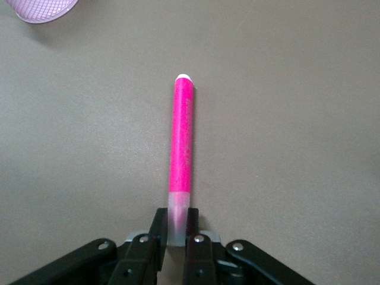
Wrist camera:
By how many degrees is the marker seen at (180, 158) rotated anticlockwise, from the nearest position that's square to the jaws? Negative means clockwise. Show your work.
Ends: upper (184, 74); lower (176, 246)
Axis, lower to upper (right, down, forward): x=0.03, y=-0.96, z=0.29
Fingers: x=0.01, y=-0.08, z=1.00
Result: -3
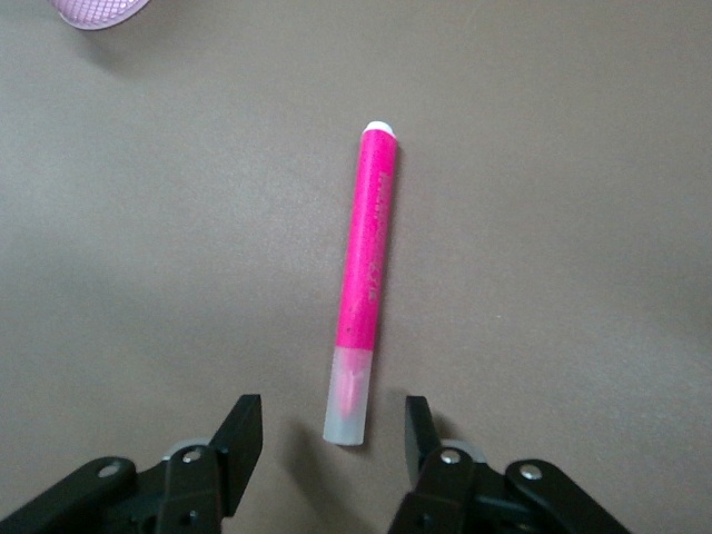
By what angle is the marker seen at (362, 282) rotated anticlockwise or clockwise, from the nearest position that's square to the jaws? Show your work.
Ends: upper (383, 122); lower (340, 445)
Axis, lower to upper (right, down, forward): x=0.13, y=-0.97, z=0.20
Fingers: x=0.01, y=-0.08, z=1.00
Result: clockwise by 9 deg
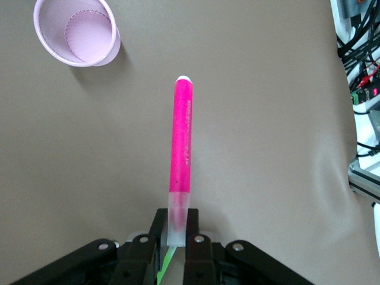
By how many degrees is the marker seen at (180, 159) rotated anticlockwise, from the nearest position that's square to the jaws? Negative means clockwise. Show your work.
Ends: upper (183, 76); lower (176, 246)
Axis, lower to upper (right, down, forward): x=0.03, y=-0.98, z=0.17
Fingers: x=0.01, y=-0.08, z=1.00
Result: -3
